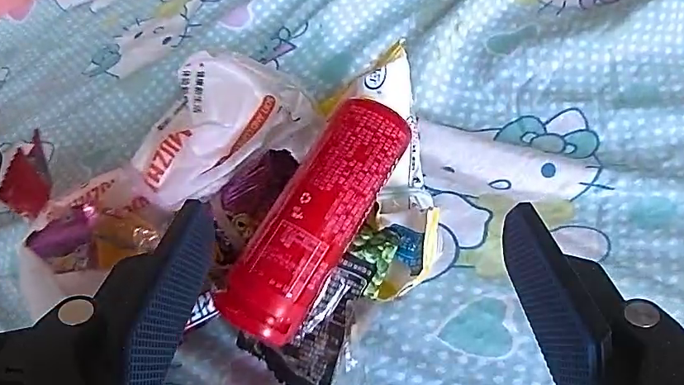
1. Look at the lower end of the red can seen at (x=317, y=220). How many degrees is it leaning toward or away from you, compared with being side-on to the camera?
7° toward me.
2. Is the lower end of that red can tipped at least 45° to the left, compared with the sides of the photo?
No.
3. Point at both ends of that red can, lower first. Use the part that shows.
(x=247, y=333) and (x=386, y=106)
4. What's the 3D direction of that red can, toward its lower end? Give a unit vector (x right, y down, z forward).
[-0.50, 0.84, -0.18]
